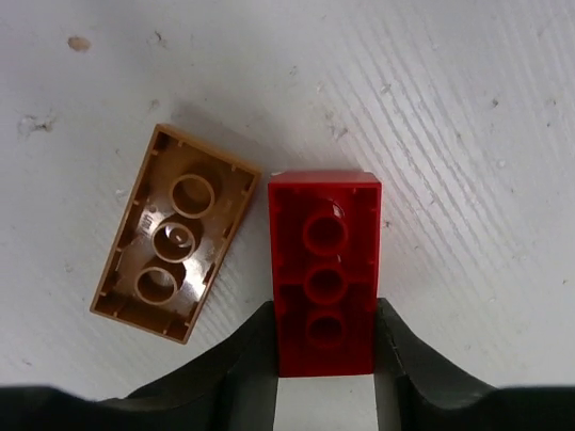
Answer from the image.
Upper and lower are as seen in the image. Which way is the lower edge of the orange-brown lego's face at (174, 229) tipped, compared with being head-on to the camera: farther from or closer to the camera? Farther
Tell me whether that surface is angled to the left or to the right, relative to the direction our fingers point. Right
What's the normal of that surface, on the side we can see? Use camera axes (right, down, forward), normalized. [0.01, 0.29, -0.96]
